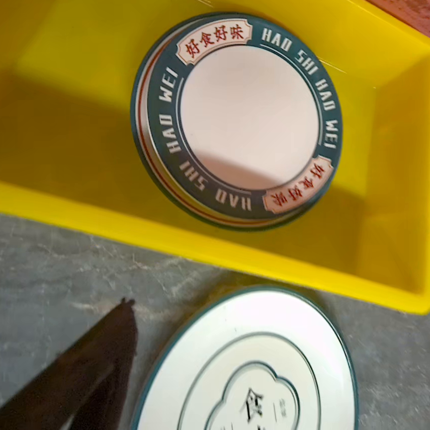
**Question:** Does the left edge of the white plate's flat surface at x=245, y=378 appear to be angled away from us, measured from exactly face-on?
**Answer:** No.

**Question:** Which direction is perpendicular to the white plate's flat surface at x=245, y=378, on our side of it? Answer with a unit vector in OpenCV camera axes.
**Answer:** x=0.20, y=-0.07, z=-0.98

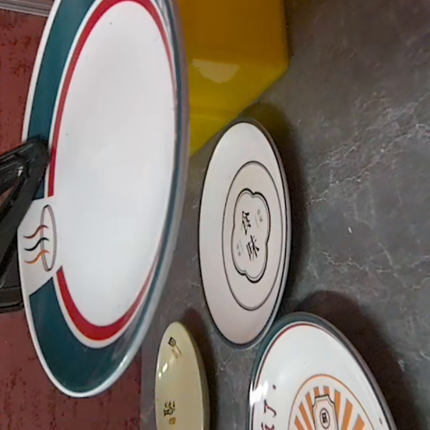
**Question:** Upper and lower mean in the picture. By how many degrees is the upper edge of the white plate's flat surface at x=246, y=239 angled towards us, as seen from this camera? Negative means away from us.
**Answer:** -1

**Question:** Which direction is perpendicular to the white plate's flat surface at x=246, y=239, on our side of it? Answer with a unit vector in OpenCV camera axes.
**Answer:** x=-0.92, y=-0.03, z=-0.39

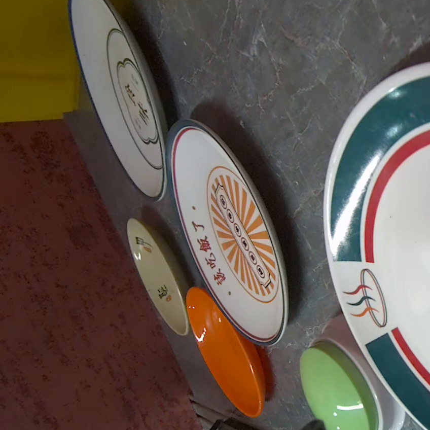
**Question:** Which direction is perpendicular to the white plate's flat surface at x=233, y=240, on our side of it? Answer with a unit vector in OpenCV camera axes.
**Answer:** x=-0.91, y=0.27, z=-0.32

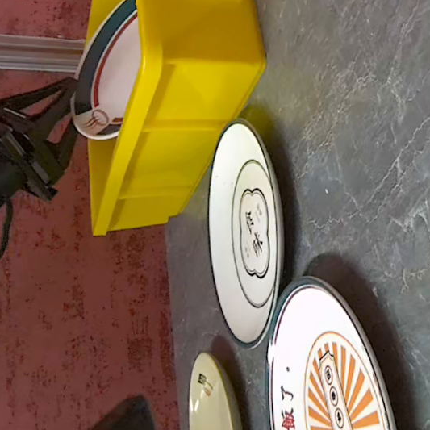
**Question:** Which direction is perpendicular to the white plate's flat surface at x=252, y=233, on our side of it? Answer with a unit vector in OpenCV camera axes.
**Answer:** x=-0.95, y=0.07, z=-0.30

